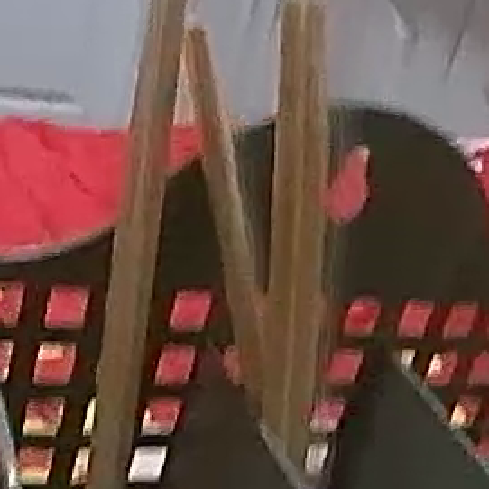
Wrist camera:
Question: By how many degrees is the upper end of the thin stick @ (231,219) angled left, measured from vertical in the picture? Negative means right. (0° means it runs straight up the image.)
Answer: 10

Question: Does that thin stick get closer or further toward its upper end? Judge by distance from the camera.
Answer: closer

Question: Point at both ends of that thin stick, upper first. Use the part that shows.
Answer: (194,24) and (265,415)

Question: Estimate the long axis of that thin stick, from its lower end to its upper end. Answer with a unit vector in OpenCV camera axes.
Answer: (-0.17, -0.94, -0.29)

